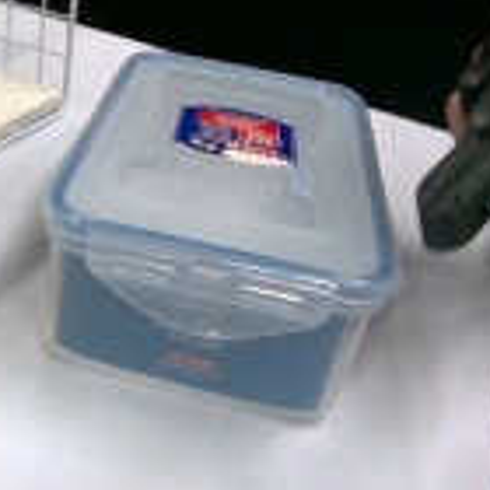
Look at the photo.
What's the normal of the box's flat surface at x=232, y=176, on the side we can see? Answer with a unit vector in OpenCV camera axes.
x=0.21, y=-0.81, z=-0.54
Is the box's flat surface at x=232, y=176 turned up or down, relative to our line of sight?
up
